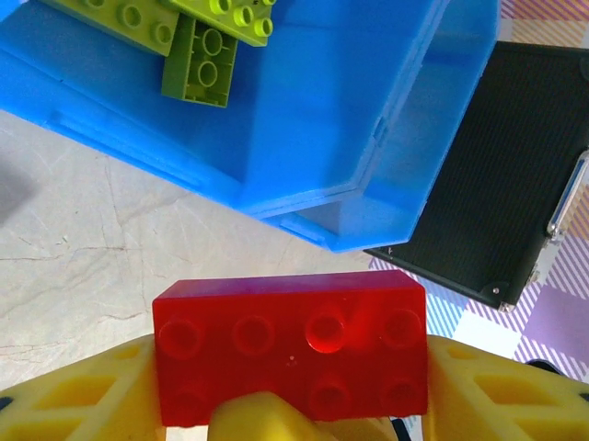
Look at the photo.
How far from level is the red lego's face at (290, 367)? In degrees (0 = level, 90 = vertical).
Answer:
58°
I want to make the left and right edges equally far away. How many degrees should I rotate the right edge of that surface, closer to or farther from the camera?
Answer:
turn it closer to the camera by 1°
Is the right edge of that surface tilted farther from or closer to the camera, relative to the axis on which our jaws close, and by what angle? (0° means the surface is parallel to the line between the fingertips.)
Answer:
farther by 1°
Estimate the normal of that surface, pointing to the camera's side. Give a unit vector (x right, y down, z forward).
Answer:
x=0.03, y=0.04, z=-1.00
